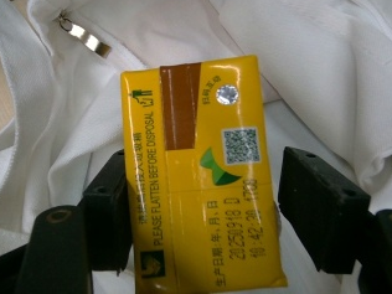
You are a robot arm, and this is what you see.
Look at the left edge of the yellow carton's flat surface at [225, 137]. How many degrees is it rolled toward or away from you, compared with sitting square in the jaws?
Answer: 4 degrees away from me
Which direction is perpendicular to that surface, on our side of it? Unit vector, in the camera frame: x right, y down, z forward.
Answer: (-0.03, -0.10, -0.99)
